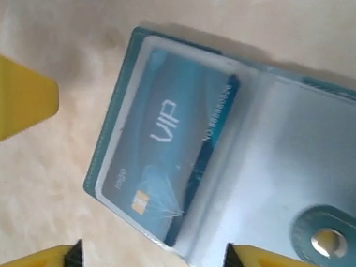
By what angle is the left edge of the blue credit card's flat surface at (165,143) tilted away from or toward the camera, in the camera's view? 35° away from the camera.
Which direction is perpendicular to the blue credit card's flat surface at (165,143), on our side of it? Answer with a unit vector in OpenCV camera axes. (-0.55, -0.04, -0.84)
